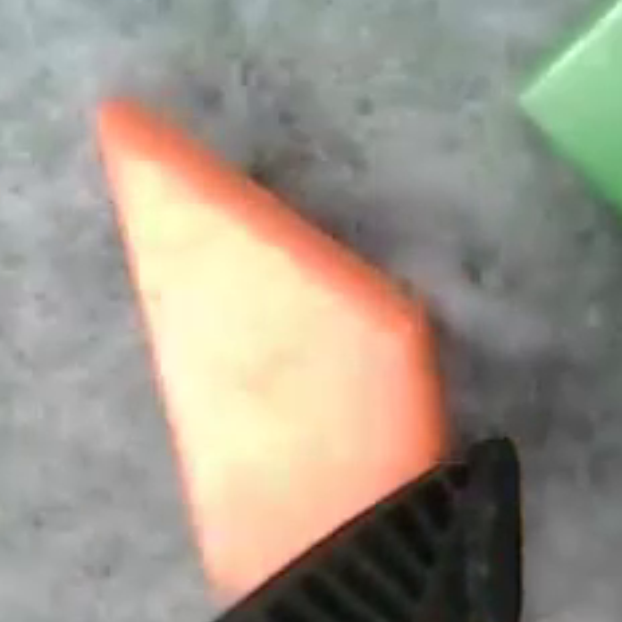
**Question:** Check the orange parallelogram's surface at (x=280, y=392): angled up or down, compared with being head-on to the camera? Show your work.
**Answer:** Normal (right, down, forward): [-0.29, 0.26, -0.92]
Result: down

